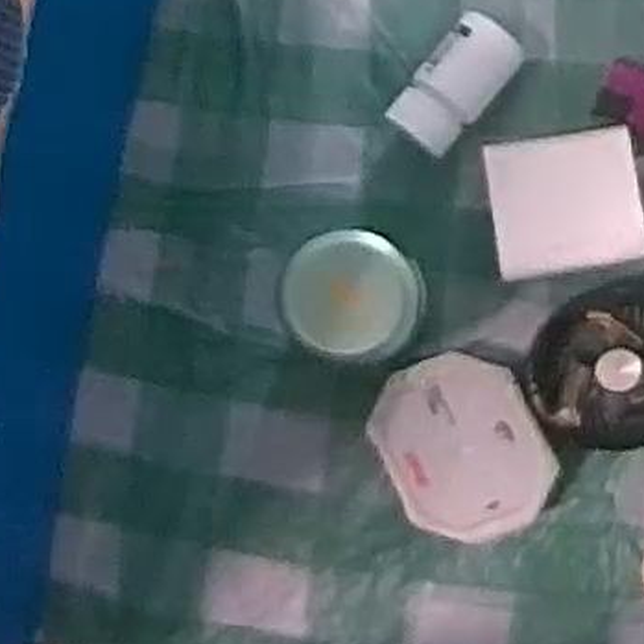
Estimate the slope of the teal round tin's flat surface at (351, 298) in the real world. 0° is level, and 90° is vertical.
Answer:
4°
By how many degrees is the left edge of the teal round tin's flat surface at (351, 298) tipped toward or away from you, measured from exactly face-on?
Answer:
9° away
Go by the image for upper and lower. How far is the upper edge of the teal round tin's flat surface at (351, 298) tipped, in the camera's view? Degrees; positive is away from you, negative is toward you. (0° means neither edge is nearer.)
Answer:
5
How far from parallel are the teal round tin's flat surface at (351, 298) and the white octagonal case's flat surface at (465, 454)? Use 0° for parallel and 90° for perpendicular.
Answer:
3°
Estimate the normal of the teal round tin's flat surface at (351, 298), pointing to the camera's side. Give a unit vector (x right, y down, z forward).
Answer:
(-0.18, -0.06, -0.98)
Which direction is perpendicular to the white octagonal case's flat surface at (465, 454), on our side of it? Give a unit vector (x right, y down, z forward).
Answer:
(-0.16, 0.00, -0.99)
